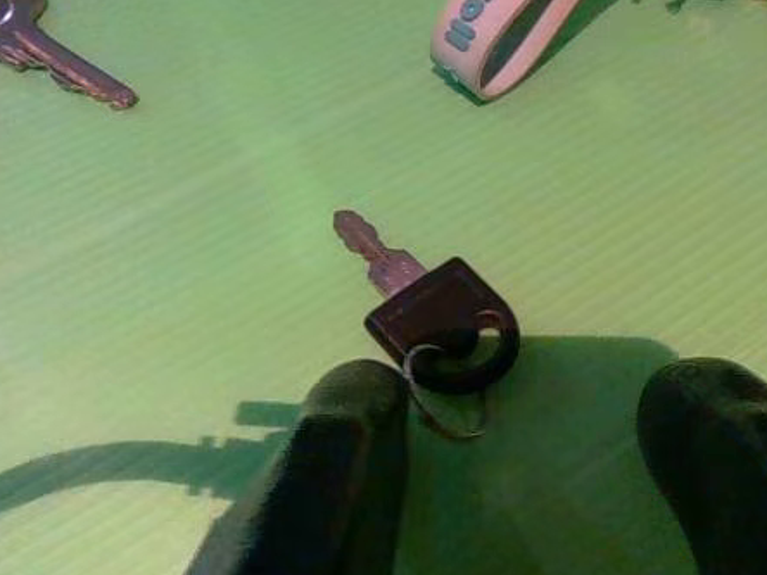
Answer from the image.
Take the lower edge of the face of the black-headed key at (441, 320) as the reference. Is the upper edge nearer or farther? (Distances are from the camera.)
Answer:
Farther
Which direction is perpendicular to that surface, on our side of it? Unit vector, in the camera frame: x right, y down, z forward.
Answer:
(-0.10, -0.52, -0.85)
